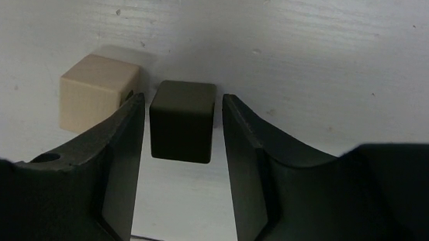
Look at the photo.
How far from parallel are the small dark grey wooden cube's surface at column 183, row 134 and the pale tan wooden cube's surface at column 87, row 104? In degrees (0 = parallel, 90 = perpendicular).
2°.

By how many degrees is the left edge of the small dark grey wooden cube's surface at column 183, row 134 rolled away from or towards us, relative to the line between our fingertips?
Away from us by 6°.

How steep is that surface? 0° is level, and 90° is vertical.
3°.

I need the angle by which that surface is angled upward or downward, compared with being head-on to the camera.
Downward by 35°.

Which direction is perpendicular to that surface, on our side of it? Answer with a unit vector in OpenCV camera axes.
[-0.03, 0.53, -0.85]

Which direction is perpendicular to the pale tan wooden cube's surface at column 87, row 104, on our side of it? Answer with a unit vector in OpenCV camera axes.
[-0.07, 0.53, -0.84]

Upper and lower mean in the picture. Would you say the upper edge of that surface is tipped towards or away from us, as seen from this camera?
Towards us.

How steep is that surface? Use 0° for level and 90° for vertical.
1°.

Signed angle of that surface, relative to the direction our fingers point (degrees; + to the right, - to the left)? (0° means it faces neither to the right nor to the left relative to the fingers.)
-9

